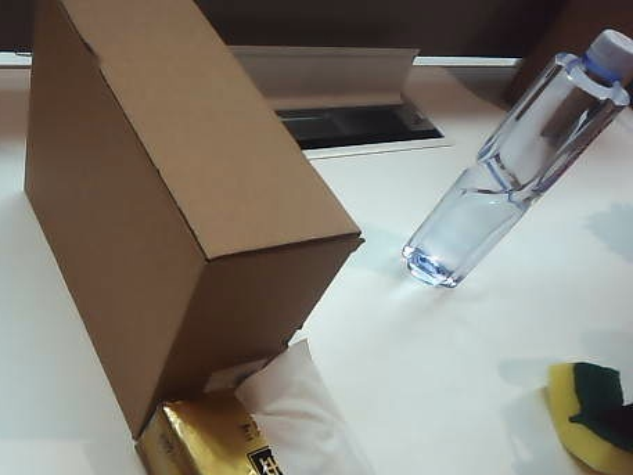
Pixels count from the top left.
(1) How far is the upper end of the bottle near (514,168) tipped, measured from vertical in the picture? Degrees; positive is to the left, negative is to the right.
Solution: -39
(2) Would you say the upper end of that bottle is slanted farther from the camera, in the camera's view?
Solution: No
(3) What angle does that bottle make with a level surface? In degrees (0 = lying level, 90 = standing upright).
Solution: 88°
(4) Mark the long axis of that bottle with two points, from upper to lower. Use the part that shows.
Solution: (622,33) and (421,281)
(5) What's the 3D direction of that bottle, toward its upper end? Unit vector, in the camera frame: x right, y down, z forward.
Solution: [0.39, -0.70, -0.60]
